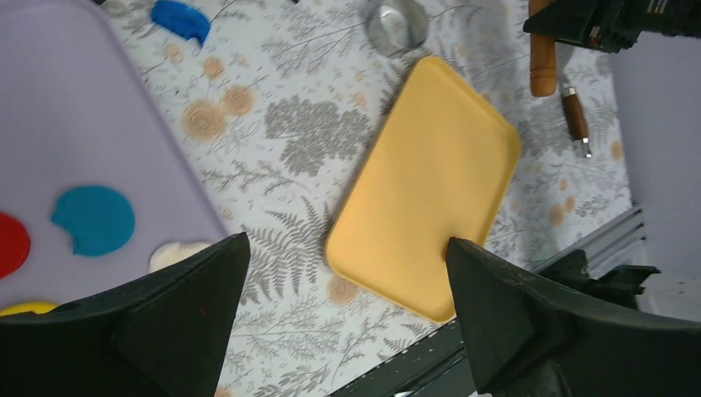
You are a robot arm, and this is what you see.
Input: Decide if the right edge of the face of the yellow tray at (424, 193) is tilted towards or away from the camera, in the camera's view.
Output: away
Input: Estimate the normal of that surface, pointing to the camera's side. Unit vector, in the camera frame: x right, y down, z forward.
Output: x=0.44, y=0.01, z=-0.90
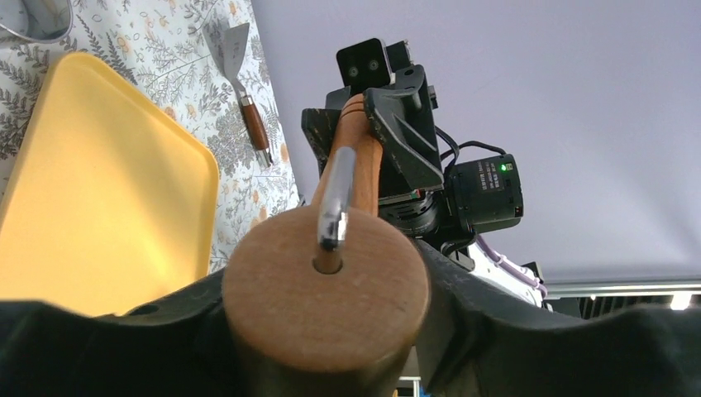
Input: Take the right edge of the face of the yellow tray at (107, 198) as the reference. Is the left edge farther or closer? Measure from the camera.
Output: closer
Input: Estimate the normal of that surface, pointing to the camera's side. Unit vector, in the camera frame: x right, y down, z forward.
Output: x=0.98, y=-0.08, z=-0.18
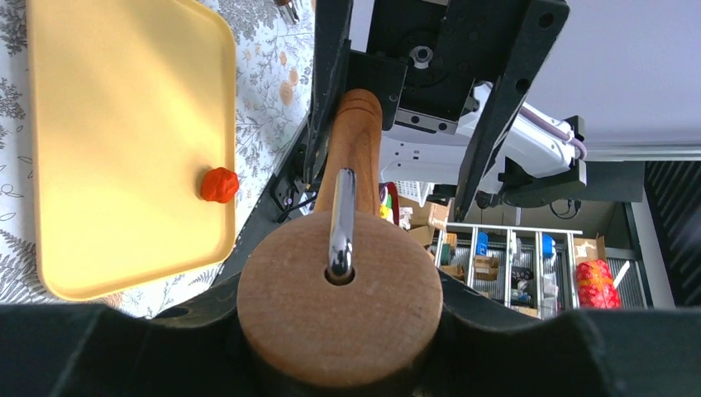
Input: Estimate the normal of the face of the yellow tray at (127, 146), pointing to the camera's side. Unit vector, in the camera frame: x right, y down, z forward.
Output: x=0.92, y=0.03, z=-0.38
